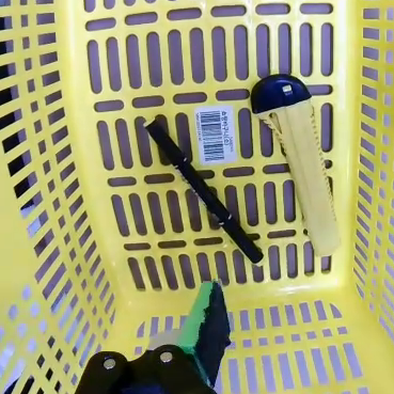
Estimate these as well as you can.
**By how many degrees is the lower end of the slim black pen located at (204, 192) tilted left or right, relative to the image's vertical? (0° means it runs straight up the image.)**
right by 38 degrees

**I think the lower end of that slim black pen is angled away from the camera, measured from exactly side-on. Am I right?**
yes

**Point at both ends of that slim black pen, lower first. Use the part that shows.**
(260, 260) and (150, 122)

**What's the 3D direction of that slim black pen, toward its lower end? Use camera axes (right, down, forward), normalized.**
(0.60, 0.74, 0.30)

